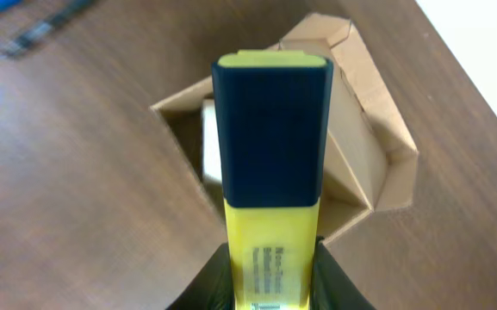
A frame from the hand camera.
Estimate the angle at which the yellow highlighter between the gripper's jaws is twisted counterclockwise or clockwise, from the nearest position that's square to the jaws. 0 degrees
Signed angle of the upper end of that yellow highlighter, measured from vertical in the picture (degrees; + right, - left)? 0
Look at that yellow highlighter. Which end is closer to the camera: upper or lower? the upper end
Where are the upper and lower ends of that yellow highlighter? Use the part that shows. <272, 51> and <272, 309>
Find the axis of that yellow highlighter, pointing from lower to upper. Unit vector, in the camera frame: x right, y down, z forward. [-0.03, -0.91, -0.40]
